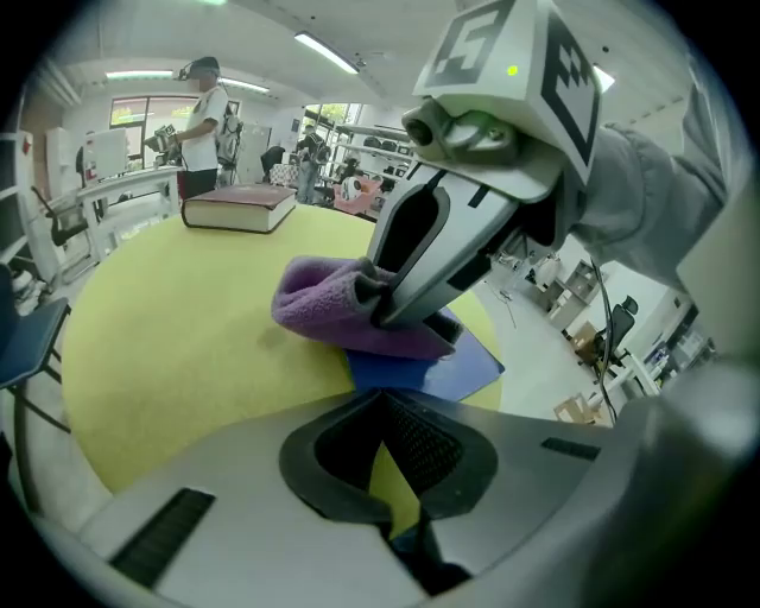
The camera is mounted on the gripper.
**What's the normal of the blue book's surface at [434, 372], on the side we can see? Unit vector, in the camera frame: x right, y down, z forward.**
x=0.29, y=-0.75, z=-0.59

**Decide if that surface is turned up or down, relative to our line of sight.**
up

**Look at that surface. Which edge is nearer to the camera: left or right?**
left

